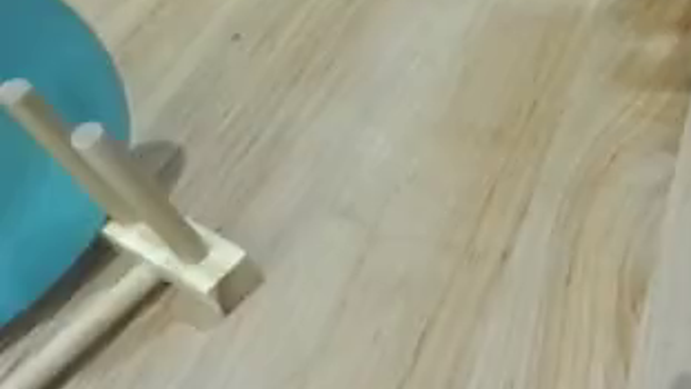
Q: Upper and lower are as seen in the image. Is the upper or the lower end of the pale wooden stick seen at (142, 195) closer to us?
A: Upper.
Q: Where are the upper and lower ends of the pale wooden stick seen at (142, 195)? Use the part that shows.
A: (78, 127) and (202, 260)
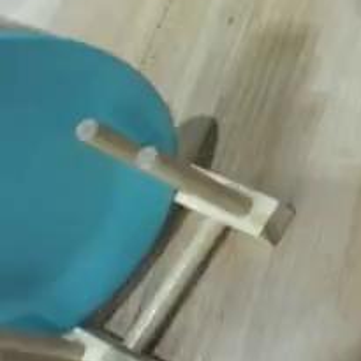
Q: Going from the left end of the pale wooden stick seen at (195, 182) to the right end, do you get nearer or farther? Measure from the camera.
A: Farther.
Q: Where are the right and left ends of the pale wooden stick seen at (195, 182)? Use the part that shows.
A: (250, 209) and (137, 153)
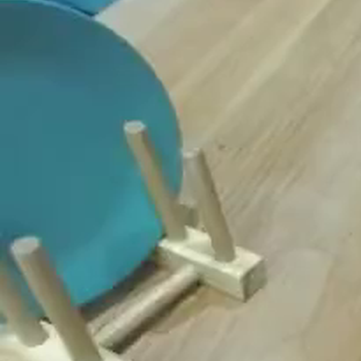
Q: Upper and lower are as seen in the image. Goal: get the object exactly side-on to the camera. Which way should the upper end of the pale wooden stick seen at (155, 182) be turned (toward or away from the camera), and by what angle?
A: Turn it 32° away from the camera.
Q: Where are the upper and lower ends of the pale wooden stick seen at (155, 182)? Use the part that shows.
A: (130, 121) and (180, 240)
